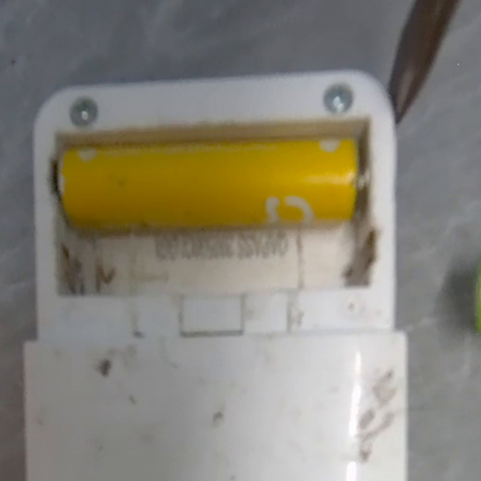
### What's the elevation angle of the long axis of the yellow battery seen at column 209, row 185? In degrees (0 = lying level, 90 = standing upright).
16°

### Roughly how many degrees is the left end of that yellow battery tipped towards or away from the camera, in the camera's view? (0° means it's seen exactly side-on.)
6° away

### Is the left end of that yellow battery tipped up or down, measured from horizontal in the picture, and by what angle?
2° down

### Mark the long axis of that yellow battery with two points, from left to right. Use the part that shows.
column 59, row 190 and column 358, row 181

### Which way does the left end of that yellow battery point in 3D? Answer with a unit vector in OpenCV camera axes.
[-1.00, 0.01, 0.05]

